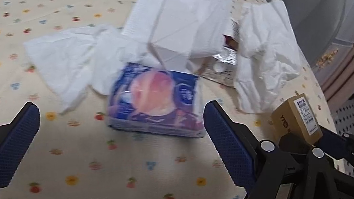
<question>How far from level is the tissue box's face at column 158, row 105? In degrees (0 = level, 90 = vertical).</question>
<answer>3 degrees</answer>
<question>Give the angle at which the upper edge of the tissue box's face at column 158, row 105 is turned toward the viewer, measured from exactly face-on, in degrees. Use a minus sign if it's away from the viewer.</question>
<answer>-29</answer>
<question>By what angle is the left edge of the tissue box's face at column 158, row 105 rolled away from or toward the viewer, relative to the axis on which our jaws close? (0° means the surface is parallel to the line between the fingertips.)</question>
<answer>2 degrees toward</answer>
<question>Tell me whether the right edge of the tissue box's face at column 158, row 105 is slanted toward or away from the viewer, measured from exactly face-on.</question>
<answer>away</answer>
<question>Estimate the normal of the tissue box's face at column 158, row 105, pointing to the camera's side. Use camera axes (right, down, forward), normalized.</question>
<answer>(0.26, -0.50, -0.83)</answer>
